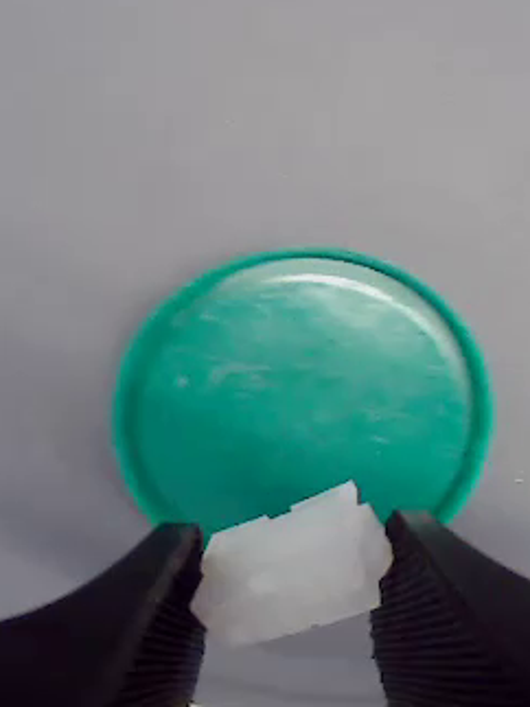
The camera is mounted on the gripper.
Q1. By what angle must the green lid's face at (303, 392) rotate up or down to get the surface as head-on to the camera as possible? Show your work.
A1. Normal (right, down, forward): x=-0.09, y=0.18, z=-0.98
Result: turn it 14 deg up

